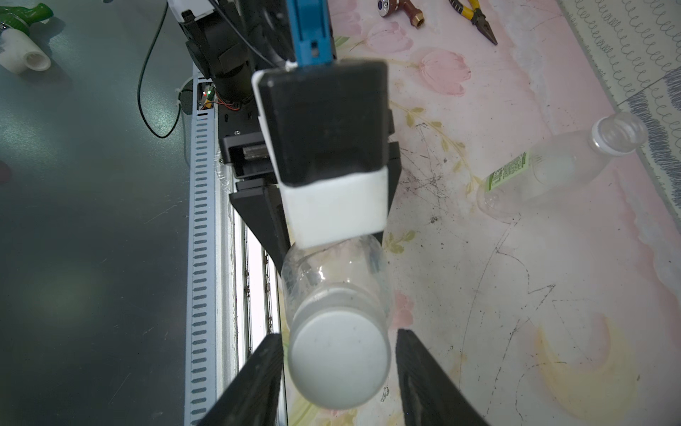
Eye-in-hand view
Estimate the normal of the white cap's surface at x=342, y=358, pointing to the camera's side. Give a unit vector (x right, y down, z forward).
(0.03, 0.12, -0.99)
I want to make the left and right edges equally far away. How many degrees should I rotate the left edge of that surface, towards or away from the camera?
Turn it away from the camera by 2°
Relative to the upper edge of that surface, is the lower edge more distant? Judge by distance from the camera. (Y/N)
Y
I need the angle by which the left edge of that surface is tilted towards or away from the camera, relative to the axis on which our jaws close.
Towards by 1°
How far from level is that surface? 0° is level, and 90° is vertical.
23°
